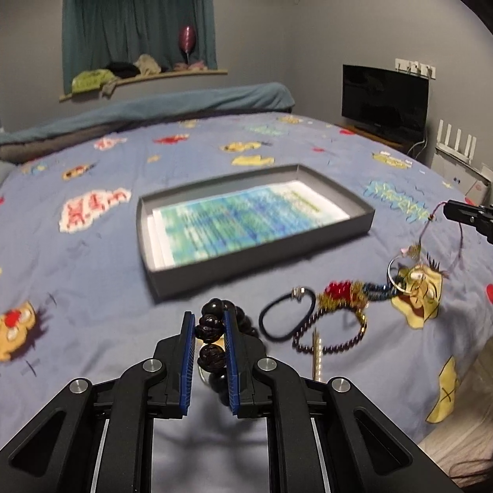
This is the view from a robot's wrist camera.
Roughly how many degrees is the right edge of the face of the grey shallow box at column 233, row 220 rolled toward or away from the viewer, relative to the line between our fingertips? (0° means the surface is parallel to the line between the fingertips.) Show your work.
Normal (right, down, forward): x=-0.01, y=-0.78, z=-0.63
Line between the fingertips: x=0.99, y=0.01, z=0.16
Result: 7° toward
